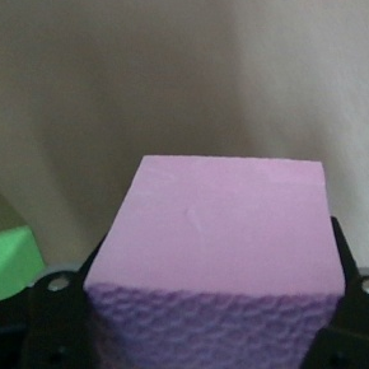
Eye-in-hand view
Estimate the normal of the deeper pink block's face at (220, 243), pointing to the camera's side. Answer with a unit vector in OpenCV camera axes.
(-0.03, -0.87, -0.50)

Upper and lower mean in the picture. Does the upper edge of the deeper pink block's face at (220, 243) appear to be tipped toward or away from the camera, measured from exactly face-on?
Away.

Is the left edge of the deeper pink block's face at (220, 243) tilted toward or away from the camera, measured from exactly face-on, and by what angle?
0 degrees.

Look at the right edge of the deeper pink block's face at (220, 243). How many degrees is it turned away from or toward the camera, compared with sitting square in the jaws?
3 degrees away.

